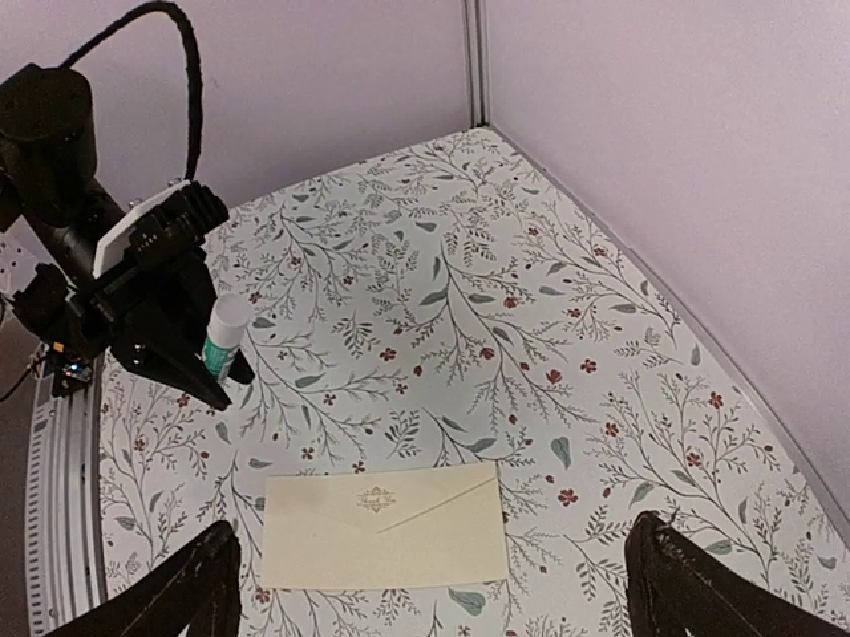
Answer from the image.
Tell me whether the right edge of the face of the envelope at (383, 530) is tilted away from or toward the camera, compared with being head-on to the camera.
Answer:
Toward the camera.
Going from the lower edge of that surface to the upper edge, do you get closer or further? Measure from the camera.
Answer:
Further.
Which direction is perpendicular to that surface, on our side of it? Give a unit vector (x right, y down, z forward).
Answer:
(-0.11, -0.60, -0.79)
